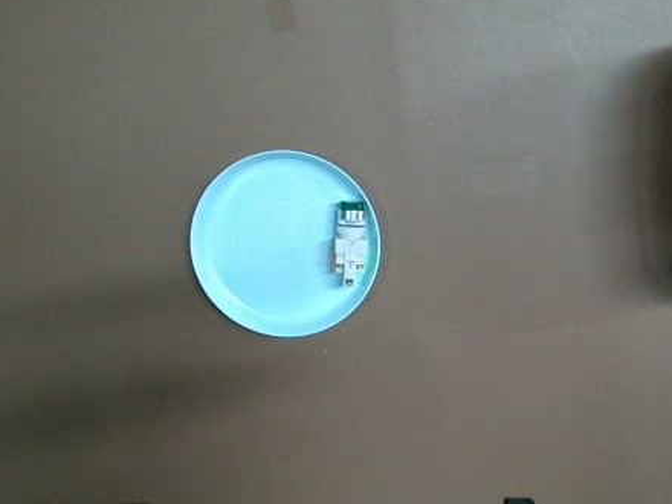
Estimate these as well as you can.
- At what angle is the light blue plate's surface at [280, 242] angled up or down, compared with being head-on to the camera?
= down by 10°
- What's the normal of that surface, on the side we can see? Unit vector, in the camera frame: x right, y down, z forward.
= x=0.01, y=0.18, z=-0.98
